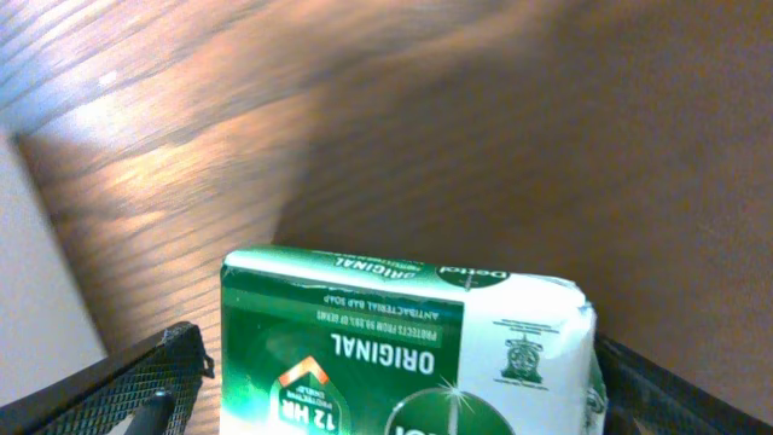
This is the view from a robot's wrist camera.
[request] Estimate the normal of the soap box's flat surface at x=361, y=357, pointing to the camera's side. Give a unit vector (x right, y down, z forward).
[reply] [-0.29, 0.08, -0.95]
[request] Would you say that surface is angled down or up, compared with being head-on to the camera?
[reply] Down.
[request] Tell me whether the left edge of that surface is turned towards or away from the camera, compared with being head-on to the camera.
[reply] Away from the camera.
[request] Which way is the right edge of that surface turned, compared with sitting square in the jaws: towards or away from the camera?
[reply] Towards the camera.
